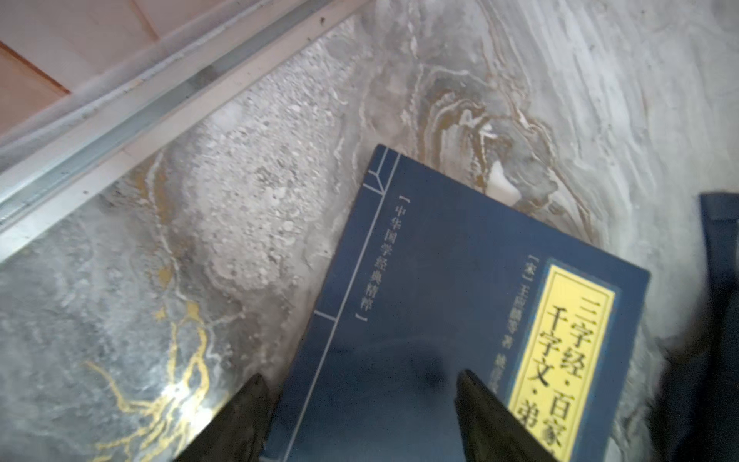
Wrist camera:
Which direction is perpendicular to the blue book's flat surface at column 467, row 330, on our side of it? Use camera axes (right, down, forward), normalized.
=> [0.13, -0.13, -0.98]
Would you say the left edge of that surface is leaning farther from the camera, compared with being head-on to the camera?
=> No.
